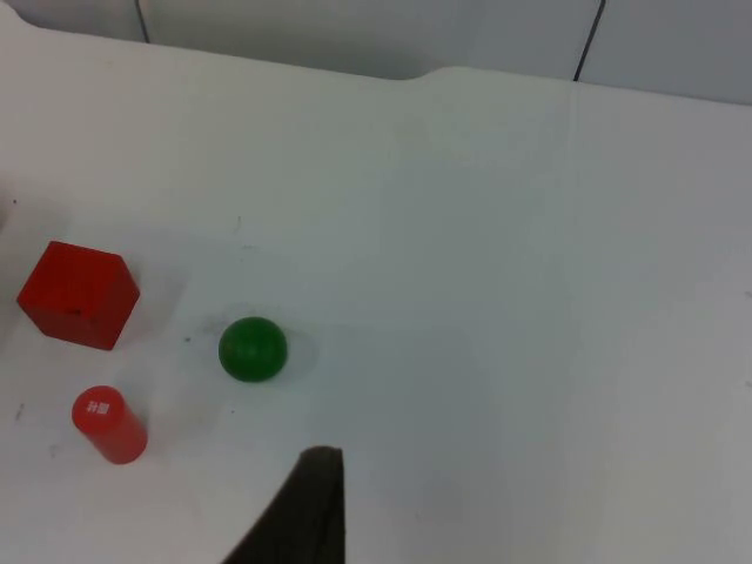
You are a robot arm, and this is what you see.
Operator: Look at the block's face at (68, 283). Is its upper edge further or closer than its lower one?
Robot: Further.
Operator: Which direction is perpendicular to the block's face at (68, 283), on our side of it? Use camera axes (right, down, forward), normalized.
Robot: [0.06, -0.51, -0.86]
